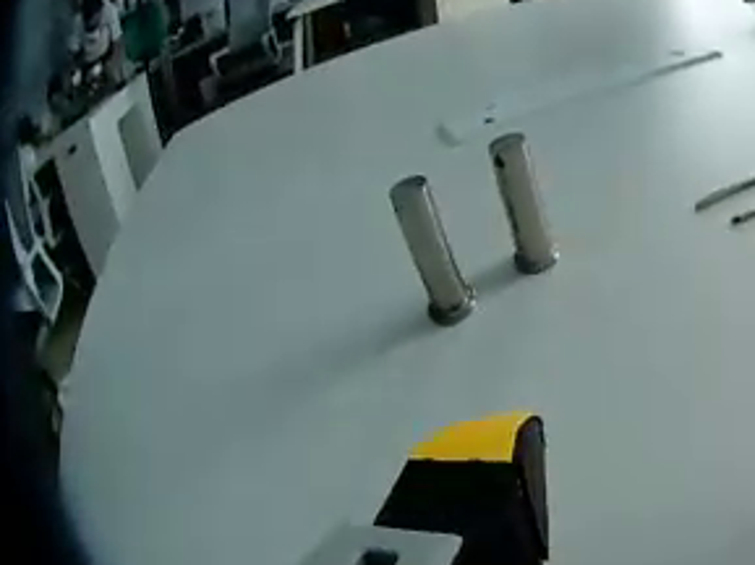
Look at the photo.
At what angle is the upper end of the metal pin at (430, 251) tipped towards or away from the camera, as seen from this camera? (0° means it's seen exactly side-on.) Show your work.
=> Ends: upper (405, 179); lower (459, 321)
Axis, lower to upper (right, down, forward): x=-0.39, y=-0.79, z=-0.47
Result: 28° towards.
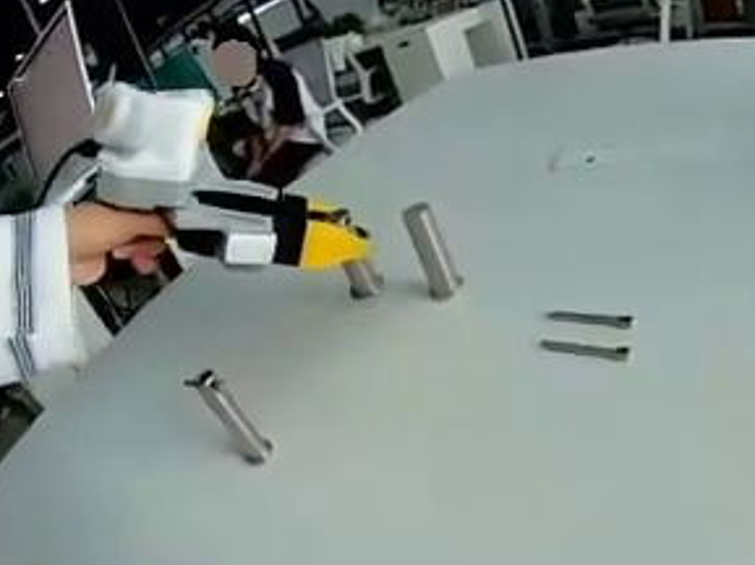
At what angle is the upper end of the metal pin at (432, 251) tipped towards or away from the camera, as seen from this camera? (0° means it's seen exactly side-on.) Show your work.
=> Ends: upper (413, 205); lower (451, 297)
Axis, lower to upper (right, down, forward): x=-0.39, y=-0.83, z=-0.40
Result: 23° towards.
